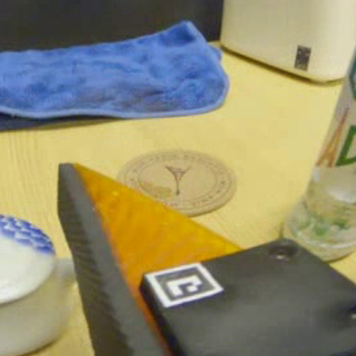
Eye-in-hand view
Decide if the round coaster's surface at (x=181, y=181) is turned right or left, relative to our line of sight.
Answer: Right.
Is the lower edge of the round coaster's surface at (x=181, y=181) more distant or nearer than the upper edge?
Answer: Nearer.
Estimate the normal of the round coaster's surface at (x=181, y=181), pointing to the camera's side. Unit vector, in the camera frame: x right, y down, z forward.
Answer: x=0.12, y=-0.77, z=-0.62
